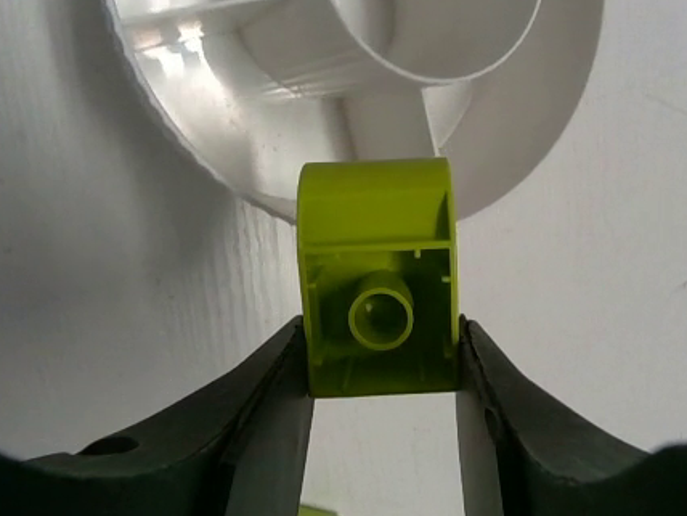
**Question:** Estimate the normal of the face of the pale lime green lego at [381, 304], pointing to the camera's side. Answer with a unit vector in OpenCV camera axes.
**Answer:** [-0.11, 0.15, -0.98]

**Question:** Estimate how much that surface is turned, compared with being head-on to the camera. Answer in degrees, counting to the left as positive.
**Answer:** 3

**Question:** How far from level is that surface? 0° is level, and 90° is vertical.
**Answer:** 26 deg

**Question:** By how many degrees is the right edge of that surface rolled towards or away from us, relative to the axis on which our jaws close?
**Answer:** 0 deg

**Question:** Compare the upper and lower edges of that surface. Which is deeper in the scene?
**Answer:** lower

